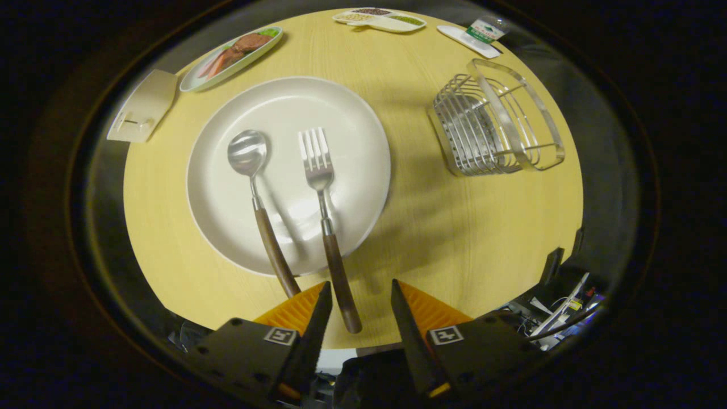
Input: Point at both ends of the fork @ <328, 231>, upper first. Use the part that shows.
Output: <313, 128> and <355, 333>
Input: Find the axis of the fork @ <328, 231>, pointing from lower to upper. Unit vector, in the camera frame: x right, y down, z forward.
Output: x=-0.20, y=-0.94, z=0.26
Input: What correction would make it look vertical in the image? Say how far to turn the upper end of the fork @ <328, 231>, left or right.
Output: turn it 12° right
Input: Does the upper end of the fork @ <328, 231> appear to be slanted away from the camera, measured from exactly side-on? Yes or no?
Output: yes
